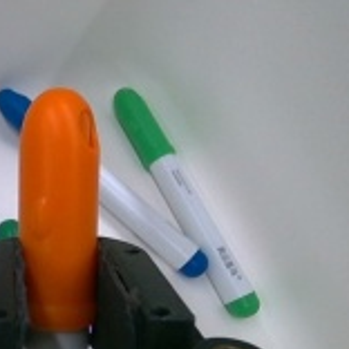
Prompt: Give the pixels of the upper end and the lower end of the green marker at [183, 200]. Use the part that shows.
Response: [118, 91] and [251, 315]

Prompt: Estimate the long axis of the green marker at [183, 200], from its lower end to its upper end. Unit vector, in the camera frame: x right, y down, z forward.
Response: [-0.49, -0.83, 0.27]

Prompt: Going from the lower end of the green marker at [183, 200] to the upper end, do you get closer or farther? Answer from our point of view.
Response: farther

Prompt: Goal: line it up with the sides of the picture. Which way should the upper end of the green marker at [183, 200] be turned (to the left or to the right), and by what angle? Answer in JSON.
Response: {"turn": "right", "degrees": 31}

